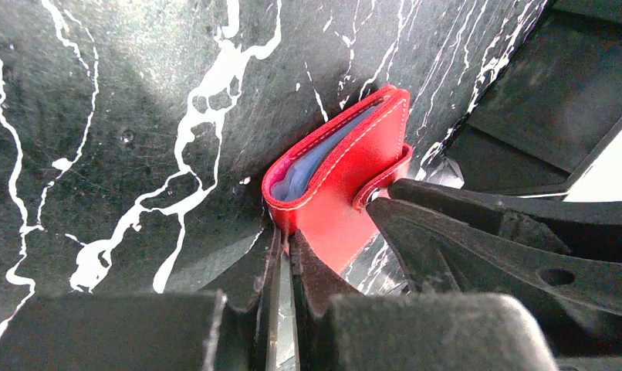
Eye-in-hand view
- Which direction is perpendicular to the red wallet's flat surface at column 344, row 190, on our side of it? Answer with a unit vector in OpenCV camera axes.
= [0.72, 0.50, -0.49]
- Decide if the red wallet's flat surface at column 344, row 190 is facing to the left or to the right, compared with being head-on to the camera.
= To the right
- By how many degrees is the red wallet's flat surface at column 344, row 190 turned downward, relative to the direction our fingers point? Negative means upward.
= -7
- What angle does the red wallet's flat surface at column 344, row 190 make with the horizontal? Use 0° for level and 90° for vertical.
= 4°
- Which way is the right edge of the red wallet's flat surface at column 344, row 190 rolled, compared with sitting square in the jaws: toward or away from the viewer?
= Away from the viewer
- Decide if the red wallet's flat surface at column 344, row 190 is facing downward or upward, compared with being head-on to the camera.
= Downward
